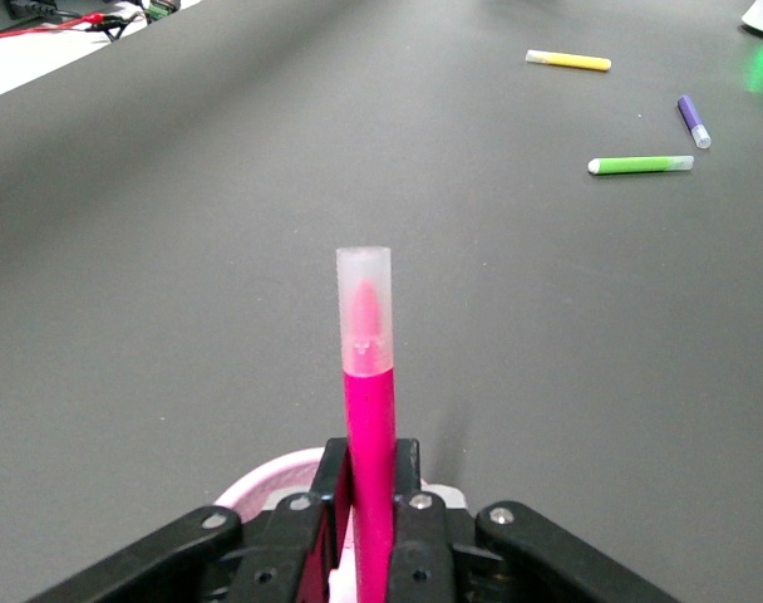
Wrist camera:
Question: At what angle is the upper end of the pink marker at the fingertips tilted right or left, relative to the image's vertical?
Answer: Left by 2 degrees

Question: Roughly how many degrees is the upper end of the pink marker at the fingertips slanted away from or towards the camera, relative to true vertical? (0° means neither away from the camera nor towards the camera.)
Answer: Away by 34 degrees

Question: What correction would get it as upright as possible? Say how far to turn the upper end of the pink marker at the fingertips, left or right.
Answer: Turn it right by 9 degrees

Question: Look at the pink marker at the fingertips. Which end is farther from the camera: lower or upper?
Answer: Lower

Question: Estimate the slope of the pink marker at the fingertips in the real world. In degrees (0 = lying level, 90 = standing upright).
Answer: 55 degrees

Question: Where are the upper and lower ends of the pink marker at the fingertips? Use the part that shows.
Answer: (366, 247) and (376, 602)

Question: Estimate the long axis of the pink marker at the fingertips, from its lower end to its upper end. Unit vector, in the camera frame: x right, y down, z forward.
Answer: x=-0.02, y=-0.98, z=-0.21

